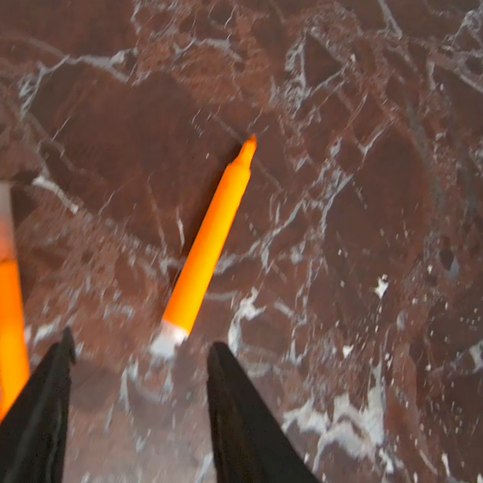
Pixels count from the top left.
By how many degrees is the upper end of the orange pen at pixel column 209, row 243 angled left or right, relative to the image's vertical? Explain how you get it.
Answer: Ends: upper column 253, row 135; lower column 162, row 358
Result: Right by 22°
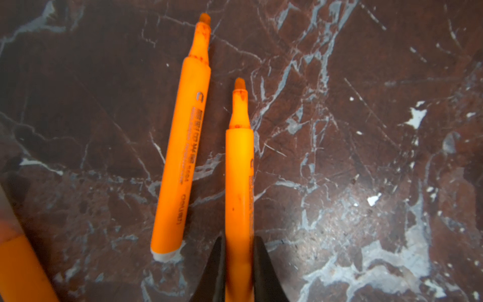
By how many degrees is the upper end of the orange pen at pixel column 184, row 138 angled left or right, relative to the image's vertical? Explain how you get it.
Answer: Ends: upper column 205, row 13; lower column 162, row 261
Result: Right by 10°
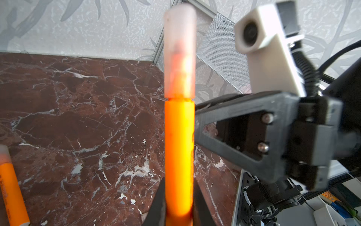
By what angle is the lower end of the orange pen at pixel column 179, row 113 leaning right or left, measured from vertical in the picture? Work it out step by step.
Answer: Ends: lower column 179, row 225; upper column 178, row 3
Result: 0°
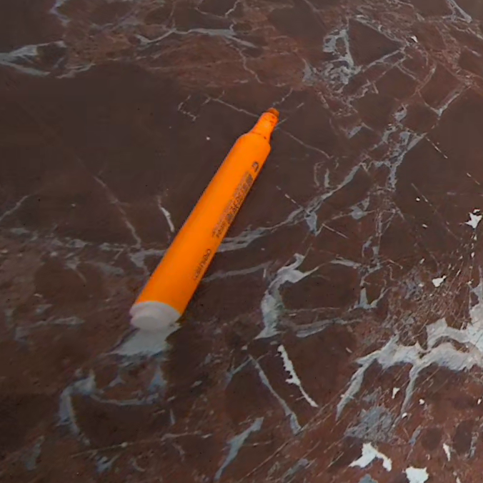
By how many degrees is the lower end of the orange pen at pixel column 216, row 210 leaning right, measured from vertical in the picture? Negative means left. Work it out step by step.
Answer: Ends: lower column 146, row 329; upper column 275, row 109
Result: -30
